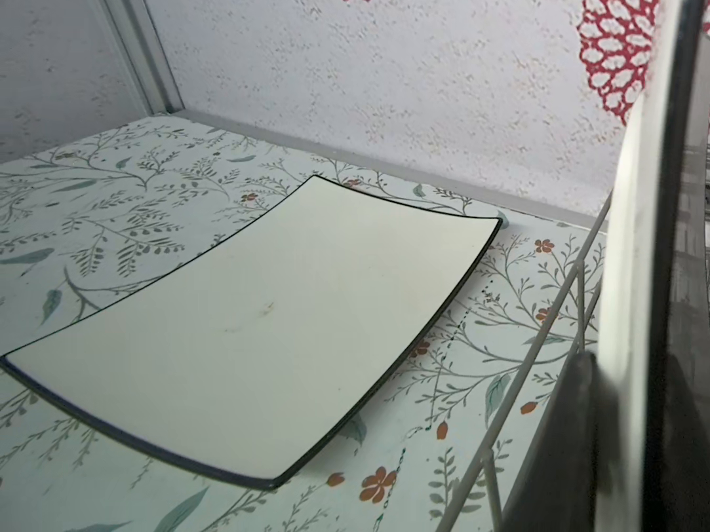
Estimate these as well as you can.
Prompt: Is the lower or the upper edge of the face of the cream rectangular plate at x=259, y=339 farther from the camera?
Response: upper

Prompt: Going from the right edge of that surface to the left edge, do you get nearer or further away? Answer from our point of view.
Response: further away

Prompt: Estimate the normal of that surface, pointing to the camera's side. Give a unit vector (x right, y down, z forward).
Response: (-0.25, -0.71, -0.66)

